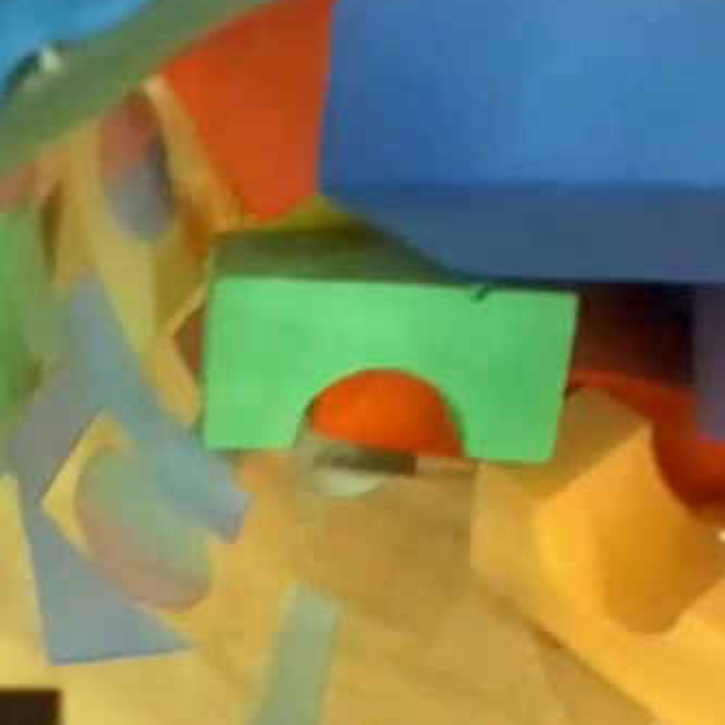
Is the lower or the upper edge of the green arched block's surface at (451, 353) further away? the lower edge
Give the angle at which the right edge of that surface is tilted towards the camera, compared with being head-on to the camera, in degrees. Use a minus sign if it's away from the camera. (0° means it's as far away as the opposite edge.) 6
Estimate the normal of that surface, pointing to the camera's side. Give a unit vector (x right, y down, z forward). (-0.15, 0.36, -0.92)
